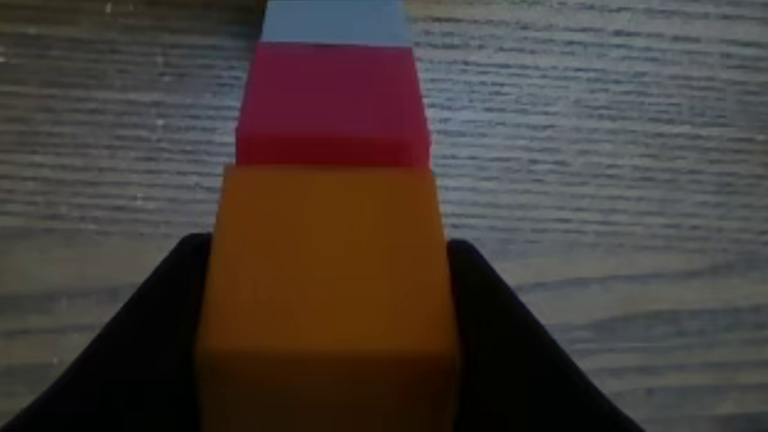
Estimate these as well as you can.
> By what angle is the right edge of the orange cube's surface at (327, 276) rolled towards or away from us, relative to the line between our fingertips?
Away from us by 2 deg.
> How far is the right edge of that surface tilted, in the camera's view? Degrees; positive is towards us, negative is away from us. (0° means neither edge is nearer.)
-1
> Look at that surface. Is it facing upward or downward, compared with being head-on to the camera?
Upward.
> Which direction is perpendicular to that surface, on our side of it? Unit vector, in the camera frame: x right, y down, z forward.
[0.06, -0.61, -0.79]
